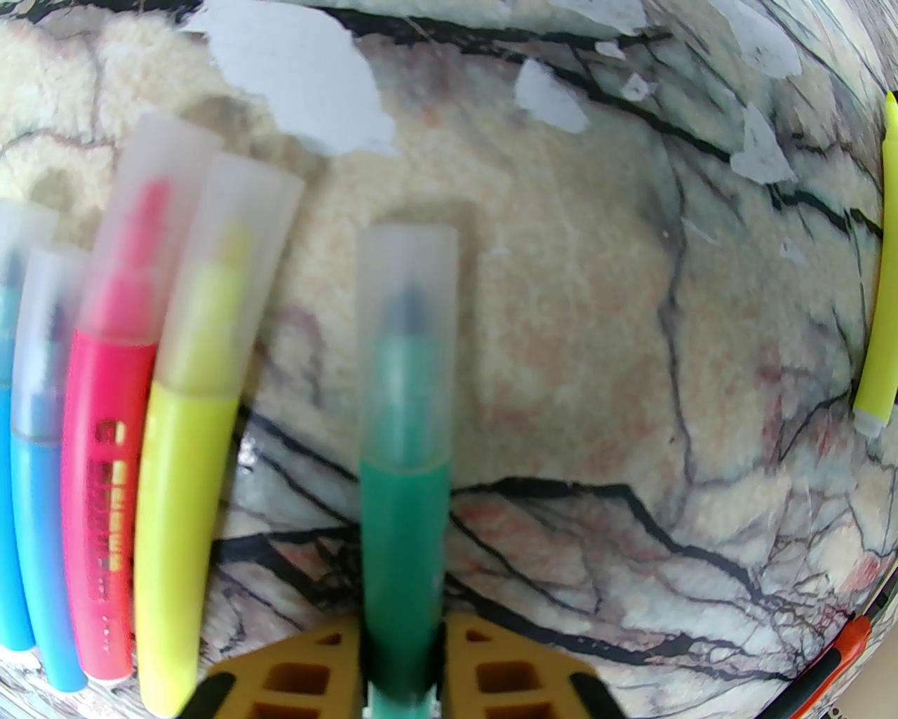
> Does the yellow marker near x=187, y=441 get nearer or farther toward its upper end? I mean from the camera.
nearer
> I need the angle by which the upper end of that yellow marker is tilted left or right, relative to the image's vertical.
9 degrees right
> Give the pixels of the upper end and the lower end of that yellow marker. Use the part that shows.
x=262, y=163 and x=169, y=717
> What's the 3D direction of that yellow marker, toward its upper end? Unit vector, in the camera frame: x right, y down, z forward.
[0.32, -0.94, -0.10]
